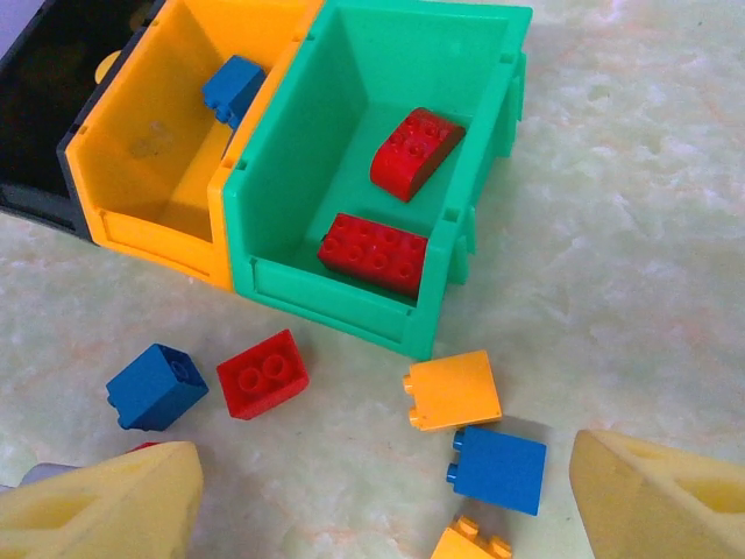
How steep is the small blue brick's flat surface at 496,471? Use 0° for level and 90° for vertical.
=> 0°
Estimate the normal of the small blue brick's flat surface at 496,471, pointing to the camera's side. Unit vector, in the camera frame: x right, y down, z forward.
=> [-0.25, -0.35, -0.90]
